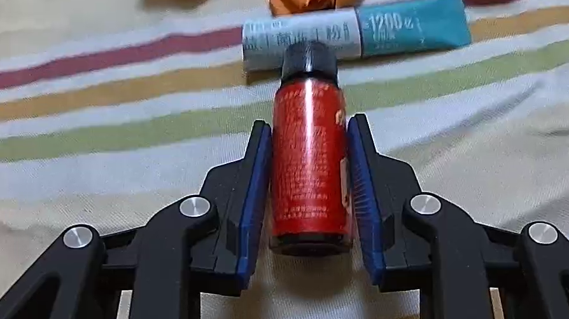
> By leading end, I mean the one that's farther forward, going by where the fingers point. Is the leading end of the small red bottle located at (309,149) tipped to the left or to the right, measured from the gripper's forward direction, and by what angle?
right by 1 degree
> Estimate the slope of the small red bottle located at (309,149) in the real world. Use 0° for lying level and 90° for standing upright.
1 degree
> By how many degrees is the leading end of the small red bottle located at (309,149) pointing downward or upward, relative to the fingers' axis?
up by 32 degrees
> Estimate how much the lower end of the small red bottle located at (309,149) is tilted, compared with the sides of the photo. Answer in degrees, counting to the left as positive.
0
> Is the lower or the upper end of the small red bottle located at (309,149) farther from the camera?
upper
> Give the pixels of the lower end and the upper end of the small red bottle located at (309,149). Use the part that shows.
(309,255) and (310,42)
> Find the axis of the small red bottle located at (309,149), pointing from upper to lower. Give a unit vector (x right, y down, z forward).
(-0.04, 0.91, -0.41)
